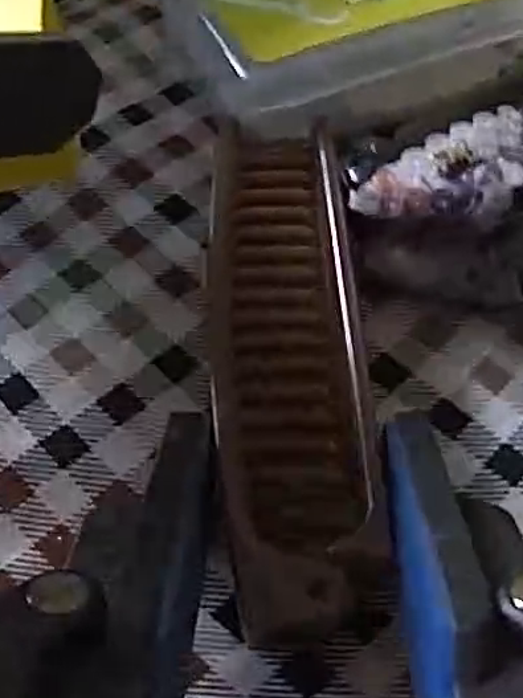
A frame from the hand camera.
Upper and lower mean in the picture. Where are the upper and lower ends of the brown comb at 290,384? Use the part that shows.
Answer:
269,122 and 311,644
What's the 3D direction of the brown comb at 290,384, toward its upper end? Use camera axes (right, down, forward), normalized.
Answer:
x=-0.05, y=-0.88, z=0.47
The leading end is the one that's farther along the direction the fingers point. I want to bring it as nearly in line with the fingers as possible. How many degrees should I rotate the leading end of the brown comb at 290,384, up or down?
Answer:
turn it 39 degrees down
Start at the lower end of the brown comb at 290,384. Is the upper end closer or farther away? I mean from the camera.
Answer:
farther away
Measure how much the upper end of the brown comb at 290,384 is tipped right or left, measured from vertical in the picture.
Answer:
5 degrees left
